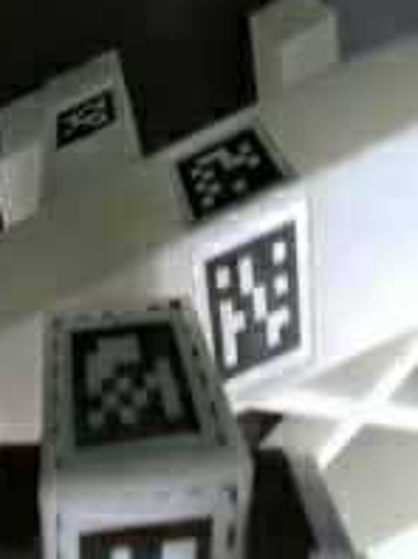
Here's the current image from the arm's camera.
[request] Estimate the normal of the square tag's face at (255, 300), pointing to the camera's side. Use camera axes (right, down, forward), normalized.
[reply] (0.27, 0.48, -0.83)
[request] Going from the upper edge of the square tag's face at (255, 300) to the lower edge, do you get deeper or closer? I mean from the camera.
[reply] deeper
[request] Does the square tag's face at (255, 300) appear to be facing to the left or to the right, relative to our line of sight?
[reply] to the right
